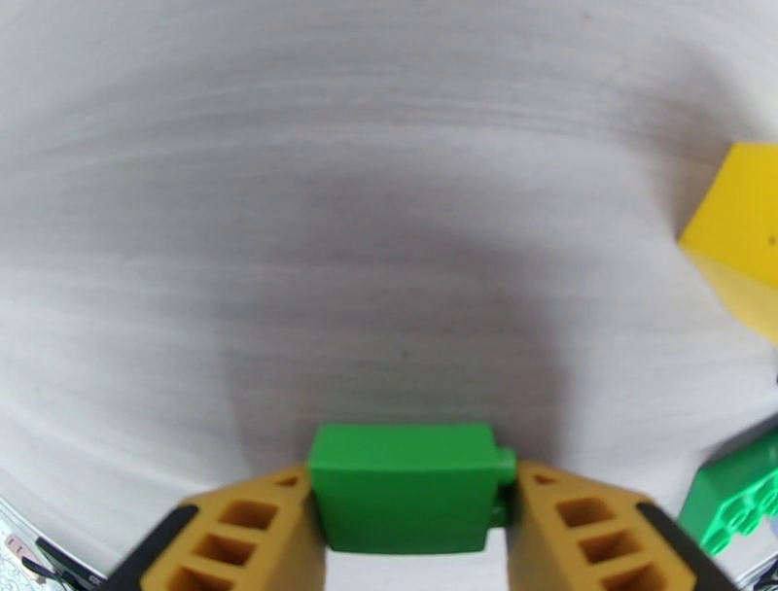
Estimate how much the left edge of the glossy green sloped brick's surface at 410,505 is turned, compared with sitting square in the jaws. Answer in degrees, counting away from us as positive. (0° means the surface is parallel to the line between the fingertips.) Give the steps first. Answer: Normal (right, down, forward): (-0.05, 0.25, -0.97)
Line between the fingertips: (1.00, 0.00, -0.04)
Result: 1
